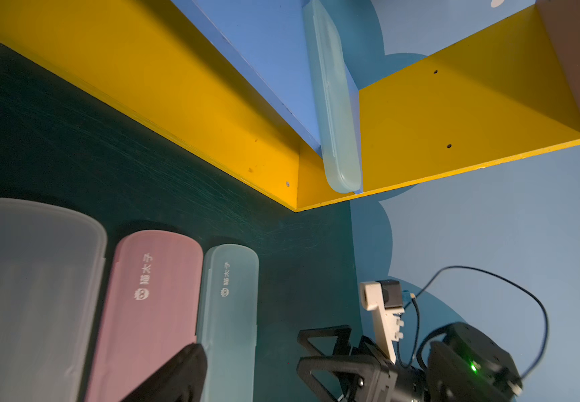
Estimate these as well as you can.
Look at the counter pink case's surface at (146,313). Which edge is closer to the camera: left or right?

Left

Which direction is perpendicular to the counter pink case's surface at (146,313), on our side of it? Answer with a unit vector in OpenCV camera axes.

x=0.76, y=-0.20, z=-0.62

